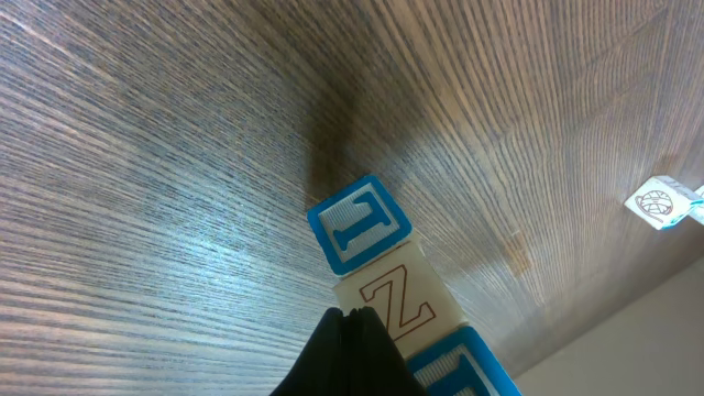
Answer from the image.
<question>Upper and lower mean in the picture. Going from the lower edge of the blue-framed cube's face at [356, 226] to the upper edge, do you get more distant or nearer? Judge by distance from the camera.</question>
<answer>More distant.</answer>
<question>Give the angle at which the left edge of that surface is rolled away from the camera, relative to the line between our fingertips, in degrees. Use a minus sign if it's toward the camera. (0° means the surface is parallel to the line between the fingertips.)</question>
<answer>18</answer>
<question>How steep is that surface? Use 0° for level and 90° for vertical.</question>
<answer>86°.</answer>
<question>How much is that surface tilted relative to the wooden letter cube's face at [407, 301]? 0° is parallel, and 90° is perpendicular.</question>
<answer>2°.</answer>
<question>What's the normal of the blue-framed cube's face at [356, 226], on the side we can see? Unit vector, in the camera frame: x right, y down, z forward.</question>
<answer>x=-0.31, y=-0.48, z=-0.82</answer>
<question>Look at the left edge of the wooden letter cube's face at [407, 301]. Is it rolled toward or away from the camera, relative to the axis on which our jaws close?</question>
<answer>Away.</answer>
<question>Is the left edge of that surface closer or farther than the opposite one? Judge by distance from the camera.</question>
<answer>Farther.</answer>
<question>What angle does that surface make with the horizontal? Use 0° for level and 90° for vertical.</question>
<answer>87°.</answer>
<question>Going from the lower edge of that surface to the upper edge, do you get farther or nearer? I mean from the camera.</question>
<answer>Farther.</answer>
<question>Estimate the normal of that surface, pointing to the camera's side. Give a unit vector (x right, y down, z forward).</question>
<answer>x=-0.27, y=-0.51, z=-0.81</answer>
